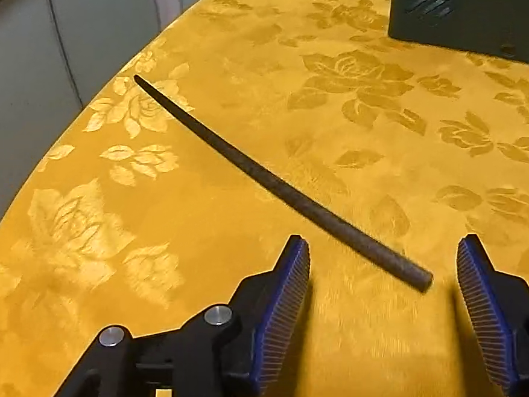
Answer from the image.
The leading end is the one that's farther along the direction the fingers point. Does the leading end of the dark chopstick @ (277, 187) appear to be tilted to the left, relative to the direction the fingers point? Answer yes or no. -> Yes
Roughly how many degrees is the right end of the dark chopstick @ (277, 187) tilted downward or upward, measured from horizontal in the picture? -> Down by 35°
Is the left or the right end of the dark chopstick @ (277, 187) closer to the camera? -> Right
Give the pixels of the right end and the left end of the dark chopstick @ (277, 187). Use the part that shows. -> (430, 285) and (133, 77)
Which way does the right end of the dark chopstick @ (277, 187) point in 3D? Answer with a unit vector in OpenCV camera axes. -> x=0.67, y=0.49, z=-0.56
